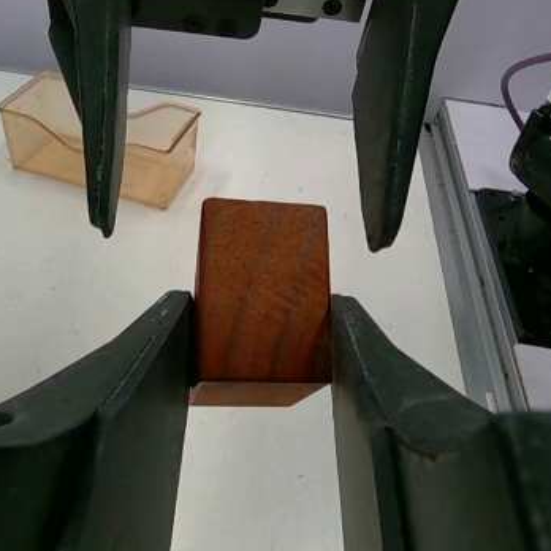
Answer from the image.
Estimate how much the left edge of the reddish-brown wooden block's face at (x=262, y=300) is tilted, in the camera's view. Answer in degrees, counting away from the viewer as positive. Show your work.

Normal (right, down, forward): [0.12, -0.32, -0.94]
Result: -6

